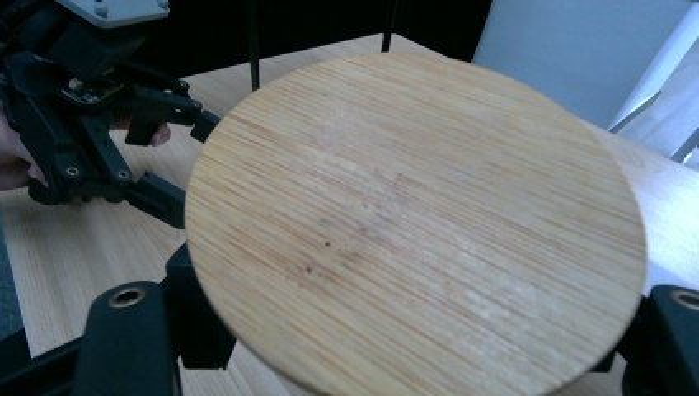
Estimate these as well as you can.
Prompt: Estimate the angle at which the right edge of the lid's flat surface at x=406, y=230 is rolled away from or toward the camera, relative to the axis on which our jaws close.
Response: 0 degrees

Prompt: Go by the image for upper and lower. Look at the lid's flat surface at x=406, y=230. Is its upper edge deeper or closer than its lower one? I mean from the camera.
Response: Deeper

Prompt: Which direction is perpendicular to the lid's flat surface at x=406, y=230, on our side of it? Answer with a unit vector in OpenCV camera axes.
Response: (0.01, -0.60, -0.80)

